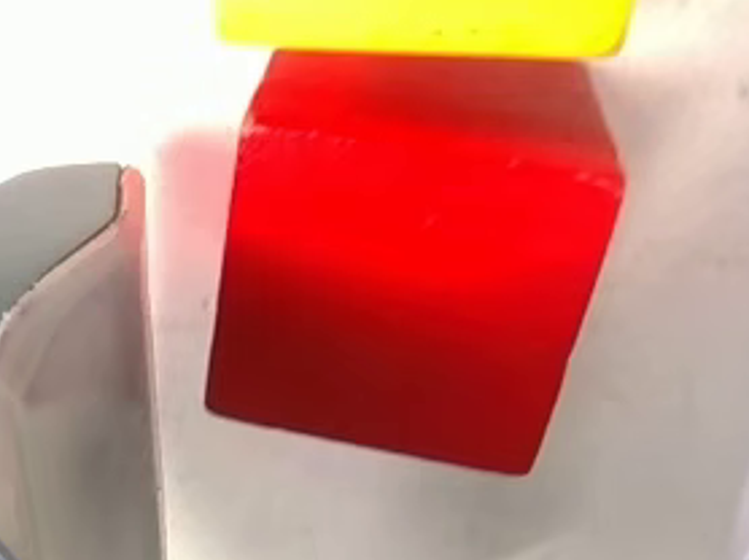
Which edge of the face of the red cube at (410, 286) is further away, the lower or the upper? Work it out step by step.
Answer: Normal (right, down, forward): [0.00, 0.45, -0.89]
Result: the lower edge
